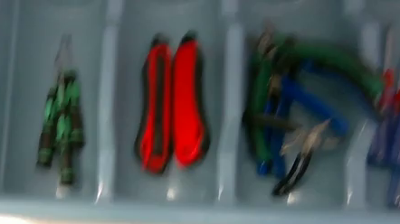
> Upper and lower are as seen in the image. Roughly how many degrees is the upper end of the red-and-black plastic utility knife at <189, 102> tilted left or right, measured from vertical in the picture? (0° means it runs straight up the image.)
3° left.
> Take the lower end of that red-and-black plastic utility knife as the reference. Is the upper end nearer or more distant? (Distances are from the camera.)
More distant.
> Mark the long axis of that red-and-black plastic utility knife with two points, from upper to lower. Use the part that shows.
<185, 32> and <192, 165>
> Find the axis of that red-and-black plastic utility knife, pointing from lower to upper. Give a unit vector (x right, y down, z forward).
x=-0.08, y=-0.89, z=0.45
